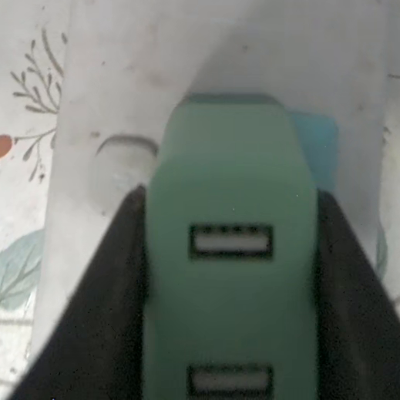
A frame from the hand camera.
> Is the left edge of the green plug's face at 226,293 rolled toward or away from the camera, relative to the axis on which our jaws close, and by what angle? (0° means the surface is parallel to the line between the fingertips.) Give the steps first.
Normal (right, down, forward): x=-0.02, y=0.34, z=-0.94
Line between the fingertips: x=1.00, y=0.01, z=-0.05
Result: Toward by 2°
